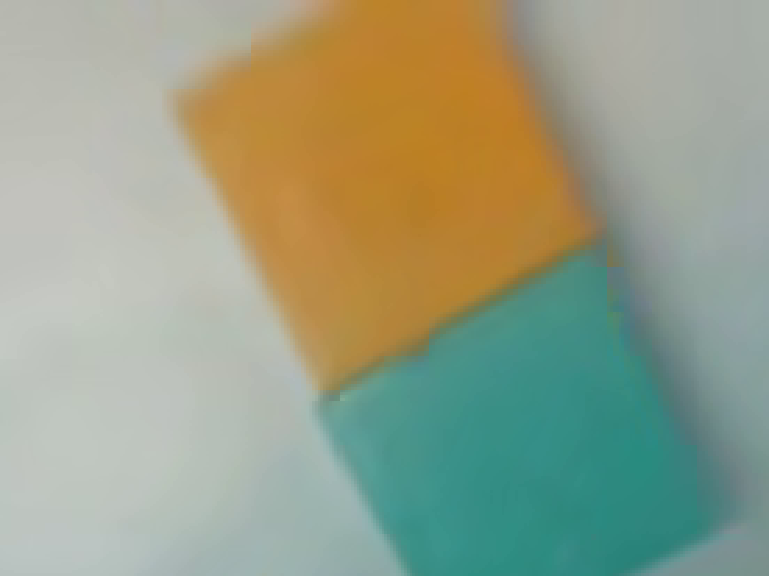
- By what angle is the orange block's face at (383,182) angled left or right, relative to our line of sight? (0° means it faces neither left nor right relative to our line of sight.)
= Left by 1 deg
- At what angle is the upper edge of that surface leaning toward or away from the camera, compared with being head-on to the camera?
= Away from the camera by 5 deg
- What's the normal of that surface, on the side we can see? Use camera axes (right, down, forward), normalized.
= (-0.01, -0.03, -1.00)
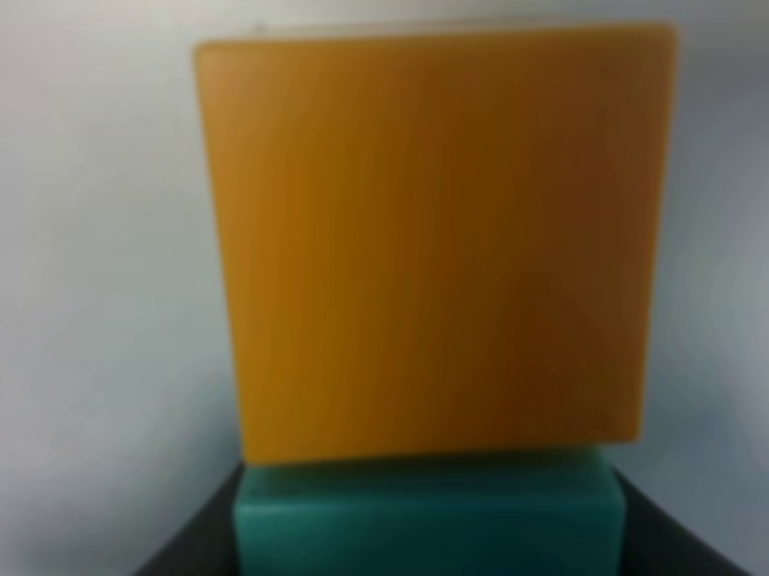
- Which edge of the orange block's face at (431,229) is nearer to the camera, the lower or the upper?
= The upper edge
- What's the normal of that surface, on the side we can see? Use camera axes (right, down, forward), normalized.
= (0.01, 0.38, -0.93)
